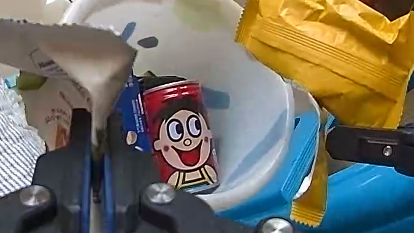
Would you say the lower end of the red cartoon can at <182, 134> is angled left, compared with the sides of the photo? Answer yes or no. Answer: no
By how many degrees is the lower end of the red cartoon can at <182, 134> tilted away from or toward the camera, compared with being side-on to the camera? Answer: 3 degrees toward the camera
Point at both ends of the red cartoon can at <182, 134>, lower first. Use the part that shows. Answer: <198, 195> and <164, 73>
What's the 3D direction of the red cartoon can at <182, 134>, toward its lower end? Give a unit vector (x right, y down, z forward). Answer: x=0.29, y=0.95, z=-0.08
